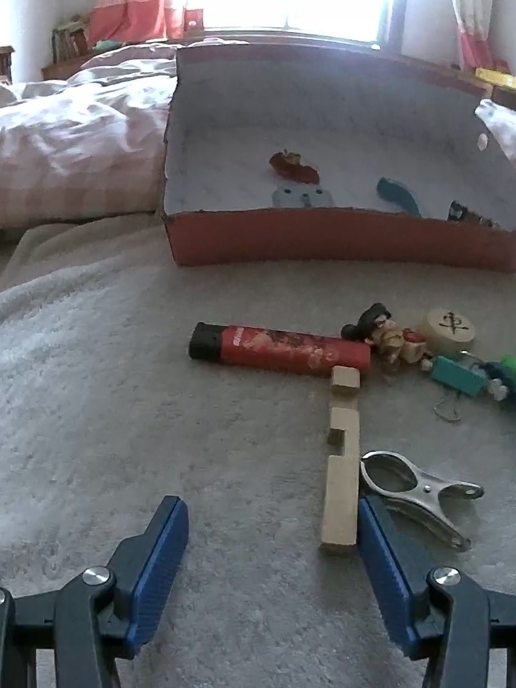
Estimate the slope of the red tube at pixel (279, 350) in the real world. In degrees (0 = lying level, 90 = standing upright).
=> 1°
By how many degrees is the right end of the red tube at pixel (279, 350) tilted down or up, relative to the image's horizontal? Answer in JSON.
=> {"direction": "down", "degrees": 6}
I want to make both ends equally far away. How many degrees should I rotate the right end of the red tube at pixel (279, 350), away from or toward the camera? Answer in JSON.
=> {"turn": "away", "degrees": 4}
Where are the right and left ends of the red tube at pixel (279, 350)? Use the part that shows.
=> (370, 362) and (189, 341)
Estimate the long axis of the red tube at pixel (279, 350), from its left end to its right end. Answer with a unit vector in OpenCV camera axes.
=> (0.99, 0.10, -0.12)
